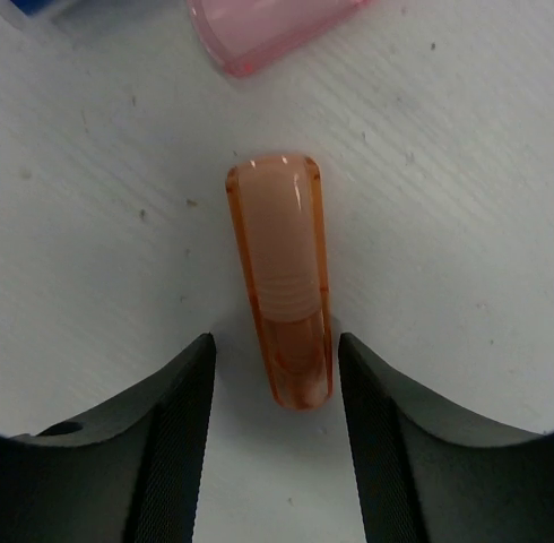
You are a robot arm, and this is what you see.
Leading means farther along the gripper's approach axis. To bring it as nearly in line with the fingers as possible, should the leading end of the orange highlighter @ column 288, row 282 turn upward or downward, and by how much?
turn it 63° downward
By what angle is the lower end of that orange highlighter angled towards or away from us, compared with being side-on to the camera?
26° away from us
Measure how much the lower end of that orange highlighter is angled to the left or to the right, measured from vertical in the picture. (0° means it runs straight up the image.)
7° to the right
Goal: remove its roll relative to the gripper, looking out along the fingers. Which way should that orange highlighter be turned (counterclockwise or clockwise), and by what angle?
turn it 8° clockwise
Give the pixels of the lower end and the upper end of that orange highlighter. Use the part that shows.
column 304, row 410 and column 271, row 155
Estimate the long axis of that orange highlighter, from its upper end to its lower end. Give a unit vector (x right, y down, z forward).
(0.13, 0.92, 0.38)
